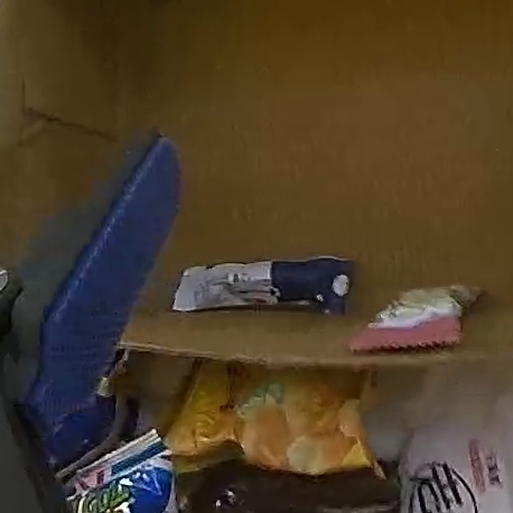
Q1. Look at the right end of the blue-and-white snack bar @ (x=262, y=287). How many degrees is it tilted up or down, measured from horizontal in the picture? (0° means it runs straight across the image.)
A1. up by 2 degrees

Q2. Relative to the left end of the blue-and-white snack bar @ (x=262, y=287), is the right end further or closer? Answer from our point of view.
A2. closer

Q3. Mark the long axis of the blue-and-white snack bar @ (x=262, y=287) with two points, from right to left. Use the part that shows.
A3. (x=354, y=282) and (x=170, y=289)

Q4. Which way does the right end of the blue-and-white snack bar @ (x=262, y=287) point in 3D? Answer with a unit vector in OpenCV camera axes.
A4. x=0.94, y=-0.07, z=-0.34

